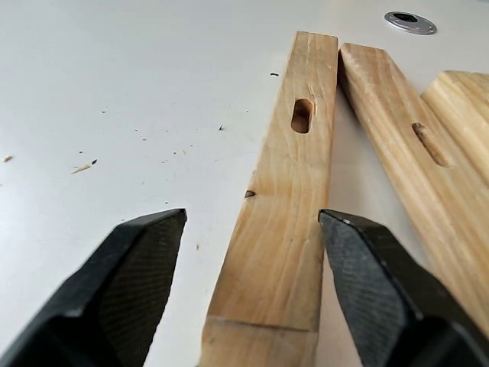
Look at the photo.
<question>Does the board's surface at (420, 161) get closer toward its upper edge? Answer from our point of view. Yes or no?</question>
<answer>No.</answer>
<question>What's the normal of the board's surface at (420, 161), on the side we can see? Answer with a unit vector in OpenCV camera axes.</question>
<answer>[0.02, -0.60, -0.80]</answer>
